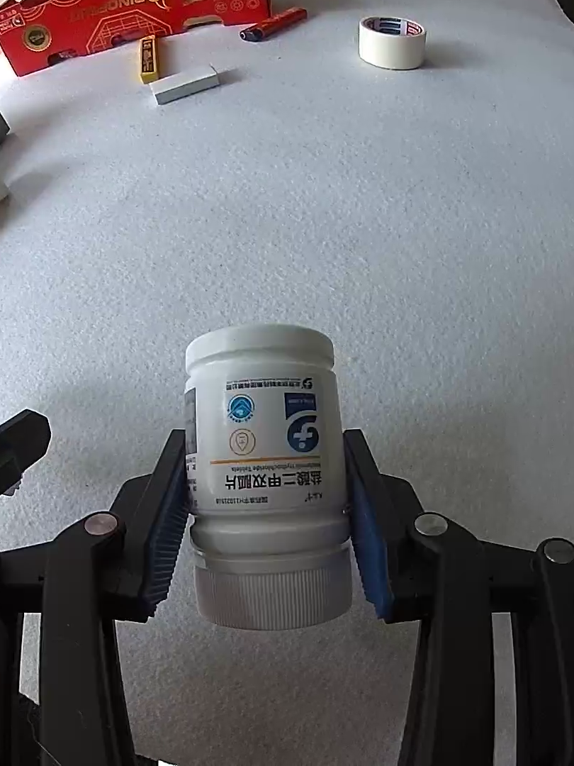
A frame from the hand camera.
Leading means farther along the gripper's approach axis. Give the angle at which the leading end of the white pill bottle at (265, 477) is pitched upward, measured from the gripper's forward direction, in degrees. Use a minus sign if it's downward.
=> 58
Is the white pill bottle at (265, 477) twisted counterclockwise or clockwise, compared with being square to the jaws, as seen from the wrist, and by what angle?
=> 5° CCW
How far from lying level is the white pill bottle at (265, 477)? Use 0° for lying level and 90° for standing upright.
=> 11°
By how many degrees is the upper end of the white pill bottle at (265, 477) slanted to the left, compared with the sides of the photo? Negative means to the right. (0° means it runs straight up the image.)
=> 4
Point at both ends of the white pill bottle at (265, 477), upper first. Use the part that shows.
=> (254, 323) and (277, 630)
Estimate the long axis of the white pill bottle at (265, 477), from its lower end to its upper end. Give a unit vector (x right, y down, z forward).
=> x=-0.08, y=-0.98, z=0.17
